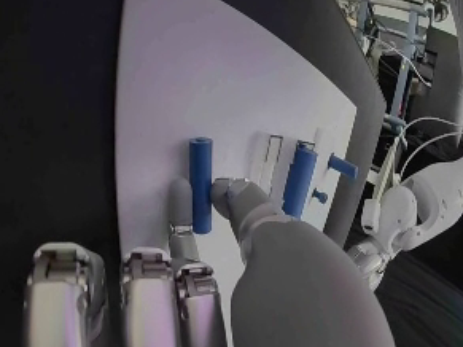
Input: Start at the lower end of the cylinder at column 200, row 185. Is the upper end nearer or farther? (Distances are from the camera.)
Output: Nearer
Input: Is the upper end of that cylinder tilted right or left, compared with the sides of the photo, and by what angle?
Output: Left by 1 deg
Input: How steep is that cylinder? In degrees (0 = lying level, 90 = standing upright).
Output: 2 deg
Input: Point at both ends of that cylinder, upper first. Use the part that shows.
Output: column 200, row 137 and column 202, row 233
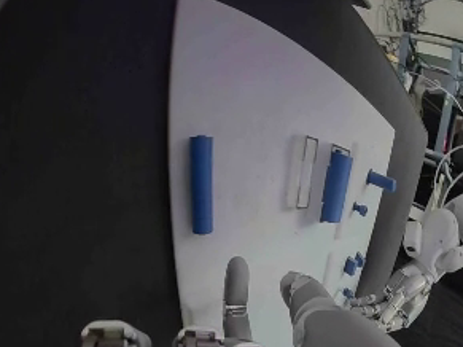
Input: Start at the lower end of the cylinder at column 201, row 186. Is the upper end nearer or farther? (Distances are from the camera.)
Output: Nearer
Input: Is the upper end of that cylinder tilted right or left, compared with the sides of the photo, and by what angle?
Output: Left by 1 deg
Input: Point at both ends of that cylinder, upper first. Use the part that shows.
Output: column 201, row 136 and column 202, row 234
